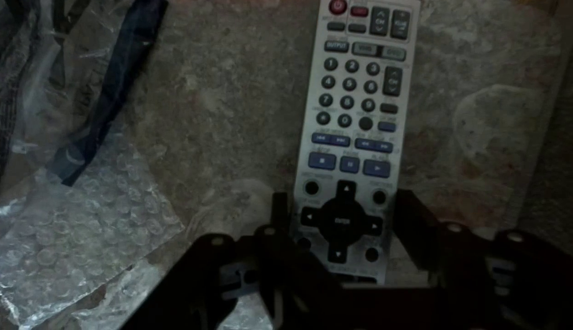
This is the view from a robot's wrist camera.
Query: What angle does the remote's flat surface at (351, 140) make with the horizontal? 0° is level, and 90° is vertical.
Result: 4°
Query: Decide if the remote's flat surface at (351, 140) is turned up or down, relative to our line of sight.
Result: up
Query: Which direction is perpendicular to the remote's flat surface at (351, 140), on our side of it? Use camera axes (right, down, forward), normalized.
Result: x=-0.04, y=-0.09, z=-1.00
